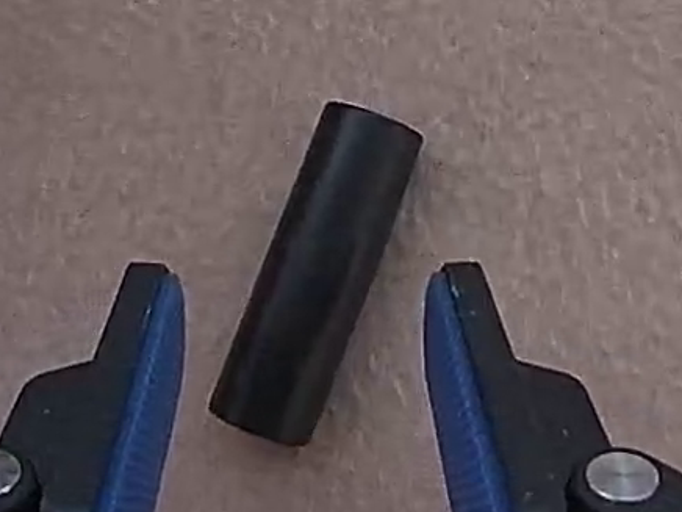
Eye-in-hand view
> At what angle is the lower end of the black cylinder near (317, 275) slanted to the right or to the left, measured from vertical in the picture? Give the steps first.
Ends: lower (254, 437); upper (378, 112)
Result: to the left by 21°
